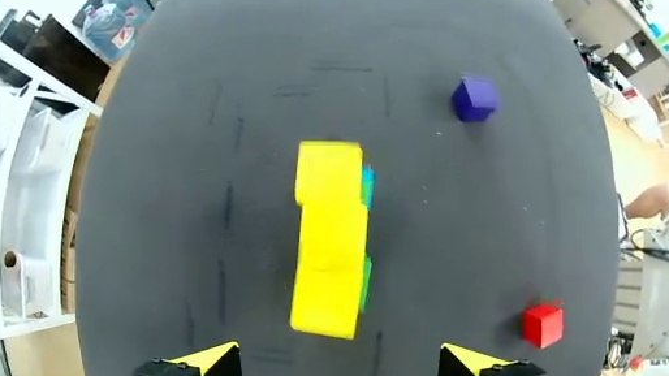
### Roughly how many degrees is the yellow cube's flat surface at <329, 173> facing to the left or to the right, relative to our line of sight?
to the left by 2°

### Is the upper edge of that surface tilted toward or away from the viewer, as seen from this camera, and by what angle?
away from the viewer by 18°

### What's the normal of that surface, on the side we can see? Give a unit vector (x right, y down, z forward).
x=-0.02, y=-0.25, z=-0.97

